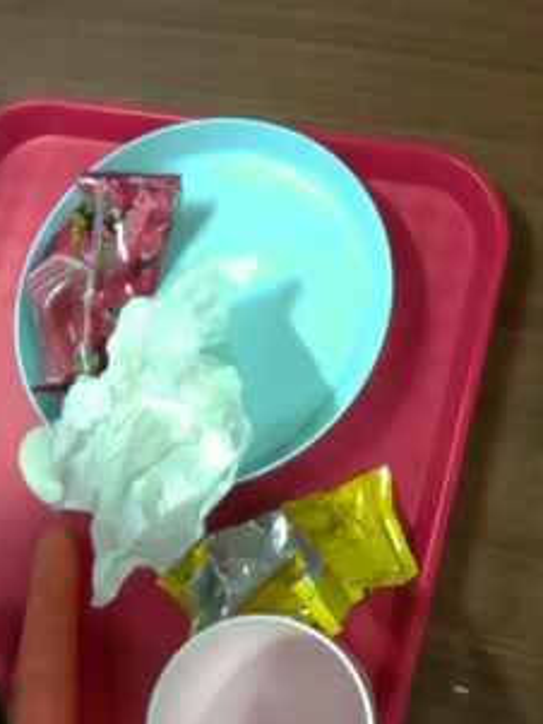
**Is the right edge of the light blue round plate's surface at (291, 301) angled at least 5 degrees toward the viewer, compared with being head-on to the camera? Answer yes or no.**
yes

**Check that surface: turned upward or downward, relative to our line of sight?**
up

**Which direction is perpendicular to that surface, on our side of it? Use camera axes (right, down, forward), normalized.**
(-0.30, -0.28, -0.91)

